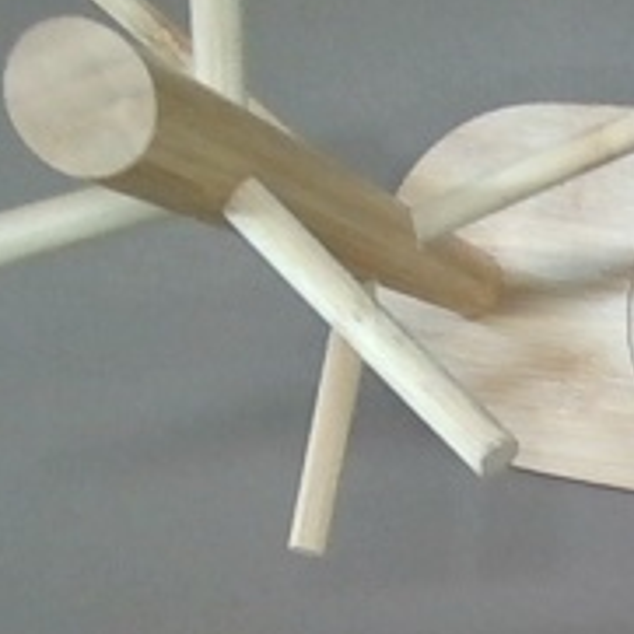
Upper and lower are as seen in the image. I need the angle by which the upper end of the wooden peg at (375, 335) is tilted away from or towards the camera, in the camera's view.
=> Away from the camera by 35°
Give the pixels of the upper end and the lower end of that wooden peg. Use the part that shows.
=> (234, 189) and (502, 467)
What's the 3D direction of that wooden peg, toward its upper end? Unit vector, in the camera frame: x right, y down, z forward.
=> [-0.55, -0.59, 0.59]
